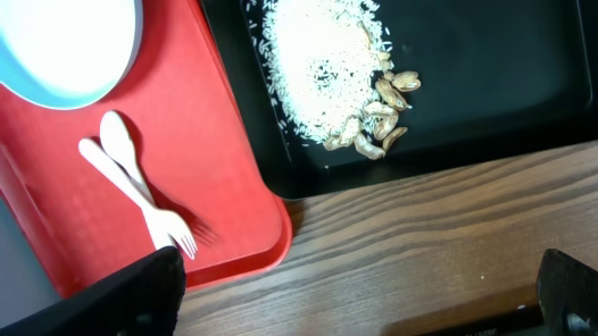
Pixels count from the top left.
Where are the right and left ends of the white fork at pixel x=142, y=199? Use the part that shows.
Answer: x=200, y=251 and x=78, y=141
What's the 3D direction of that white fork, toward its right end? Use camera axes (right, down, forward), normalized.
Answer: (0.74, 0.67, -0.06)
